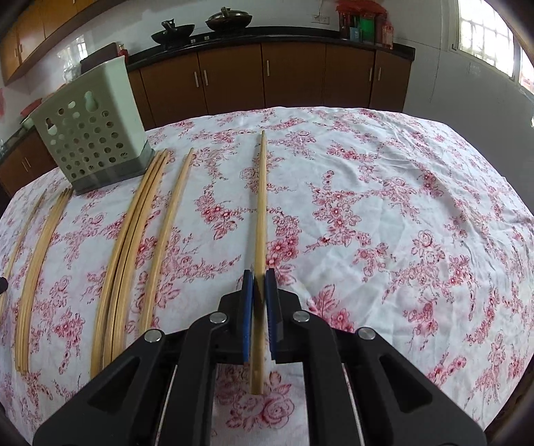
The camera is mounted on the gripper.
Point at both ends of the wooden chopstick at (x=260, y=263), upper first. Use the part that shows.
(x=264, y=131) and (x=255, y=394)
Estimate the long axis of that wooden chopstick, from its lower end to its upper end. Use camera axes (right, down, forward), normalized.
x=0.01, y=-0.77, z=0.63
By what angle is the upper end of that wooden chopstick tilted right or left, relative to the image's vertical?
2 degrees right
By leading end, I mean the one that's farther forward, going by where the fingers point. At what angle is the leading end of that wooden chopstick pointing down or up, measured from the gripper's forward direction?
36 degrees up
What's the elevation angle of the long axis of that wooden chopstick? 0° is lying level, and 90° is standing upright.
1 degree
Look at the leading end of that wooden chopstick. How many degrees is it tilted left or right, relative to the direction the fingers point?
2 degrees right
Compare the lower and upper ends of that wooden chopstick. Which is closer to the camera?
the lower end
